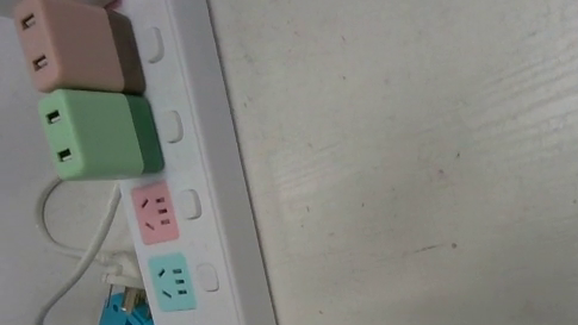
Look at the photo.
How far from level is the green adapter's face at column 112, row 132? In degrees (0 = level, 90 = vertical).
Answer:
87 degrees
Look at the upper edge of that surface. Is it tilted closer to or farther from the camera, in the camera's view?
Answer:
farther
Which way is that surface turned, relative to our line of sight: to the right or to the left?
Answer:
right
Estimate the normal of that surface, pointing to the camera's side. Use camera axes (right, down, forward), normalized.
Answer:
[0.74, -0.20, -0.65]
